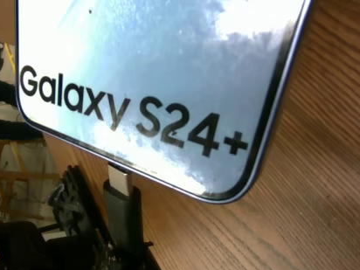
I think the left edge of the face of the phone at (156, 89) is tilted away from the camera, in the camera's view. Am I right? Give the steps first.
Normal (right, down, forward): [-0.40, 0.12, -0.91]
Result: yes

